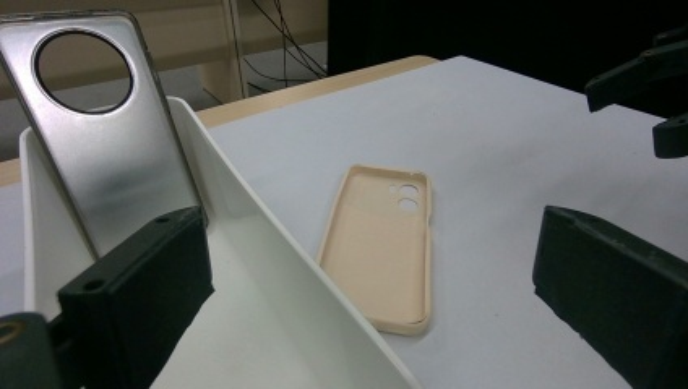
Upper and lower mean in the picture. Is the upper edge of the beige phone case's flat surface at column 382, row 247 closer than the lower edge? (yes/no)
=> No.
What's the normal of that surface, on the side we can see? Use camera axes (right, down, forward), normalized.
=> x=0.04, y=-0.79, z=-0.62
